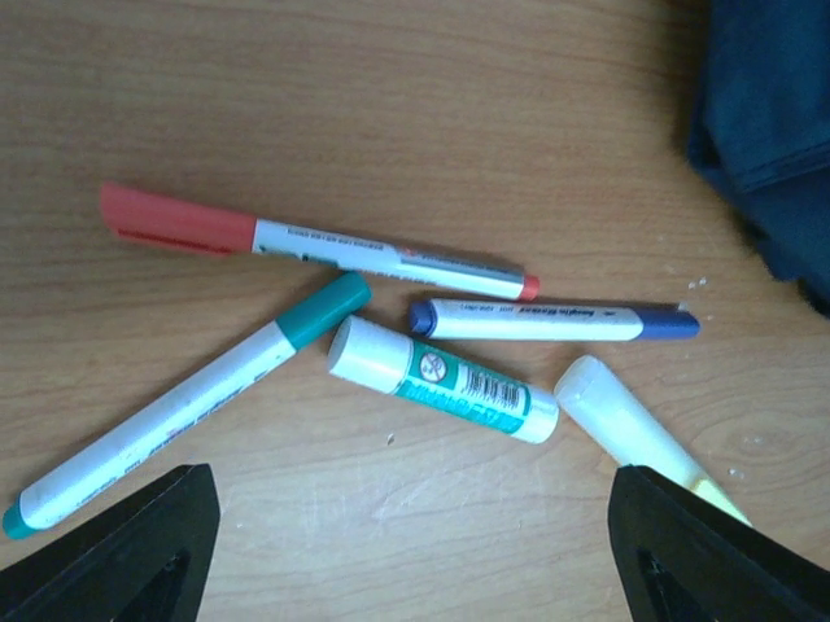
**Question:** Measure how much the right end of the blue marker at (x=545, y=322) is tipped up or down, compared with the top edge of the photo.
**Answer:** 1 degree down

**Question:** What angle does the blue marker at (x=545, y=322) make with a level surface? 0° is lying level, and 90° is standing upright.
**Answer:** 0 degrees

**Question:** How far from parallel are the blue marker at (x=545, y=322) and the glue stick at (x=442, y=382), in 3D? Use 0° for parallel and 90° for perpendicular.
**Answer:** 20 degrees

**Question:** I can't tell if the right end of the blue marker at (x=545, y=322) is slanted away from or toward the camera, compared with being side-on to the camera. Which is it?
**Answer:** away

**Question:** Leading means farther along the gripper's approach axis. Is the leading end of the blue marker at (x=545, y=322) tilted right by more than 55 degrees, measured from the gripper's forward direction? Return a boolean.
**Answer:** true

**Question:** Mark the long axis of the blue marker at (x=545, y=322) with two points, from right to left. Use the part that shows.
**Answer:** (x=699, y=326) and (x=408, y=320)

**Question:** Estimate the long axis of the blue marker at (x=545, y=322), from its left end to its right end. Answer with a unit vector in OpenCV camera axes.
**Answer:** (0.95, 0.03, 0.32)

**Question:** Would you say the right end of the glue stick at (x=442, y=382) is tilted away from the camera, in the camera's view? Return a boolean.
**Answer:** true

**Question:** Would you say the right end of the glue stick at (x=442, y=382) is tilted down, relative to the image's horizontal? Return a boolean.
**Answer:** true

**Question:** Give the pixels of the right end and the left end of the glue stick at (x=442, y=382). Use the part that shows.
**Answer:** (x=556, y=424) and (x=333, y=342)

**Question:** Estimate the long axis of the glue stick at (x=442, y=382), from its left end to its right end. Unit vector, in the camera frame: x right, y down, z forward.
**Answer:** (0.87, 0.36, 0.32)

